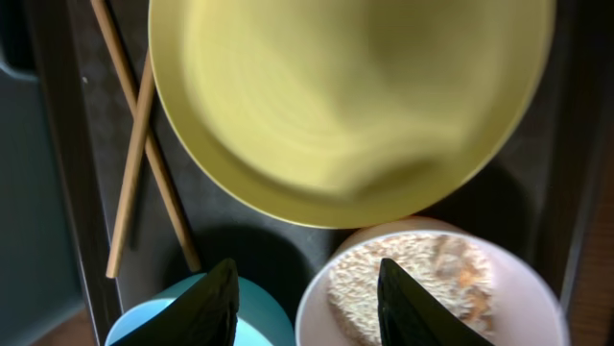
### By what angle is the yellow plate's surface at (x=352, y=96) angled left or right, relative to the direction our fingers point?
Left by 8 degrees

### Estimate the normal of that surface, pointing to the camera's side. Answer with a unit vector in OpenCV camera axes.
(-0.14, 0.23, -0.96)

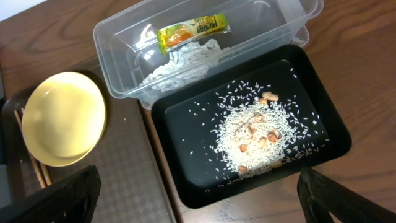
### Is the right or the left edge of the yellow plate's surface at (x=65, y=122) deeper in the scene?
The left edge

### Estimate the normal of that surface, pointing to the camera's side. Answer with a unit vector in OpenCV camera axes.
(-0.15, -0.13, -0.98)

